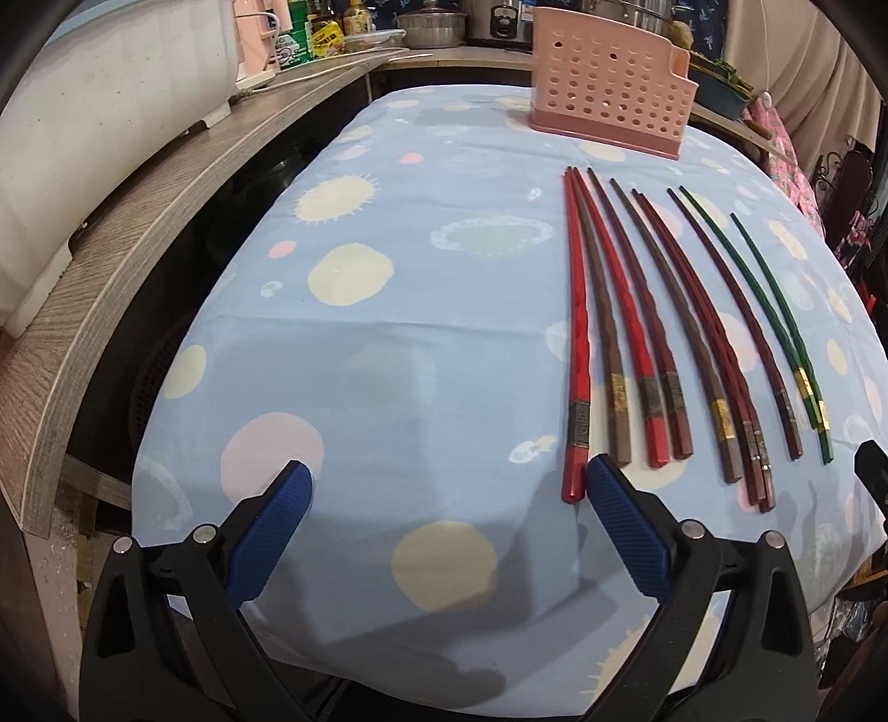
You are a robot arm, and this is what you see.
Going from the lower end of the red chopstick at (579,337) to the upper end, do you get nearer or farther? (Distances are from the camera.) Farther.
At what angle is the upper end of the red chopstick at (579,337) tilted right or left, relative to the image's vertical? 1° left.
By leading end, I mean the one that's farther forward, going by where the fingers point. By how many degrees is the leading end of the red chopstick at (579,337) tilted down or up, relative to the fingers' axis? 43° up.
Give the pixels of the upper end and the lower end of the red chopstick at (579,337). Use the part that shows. (566,170) and (570,504)
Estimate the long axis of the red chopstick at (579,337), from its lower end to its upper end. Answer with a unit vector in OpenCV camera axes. x=0.22, y=-0.83, z=0.51
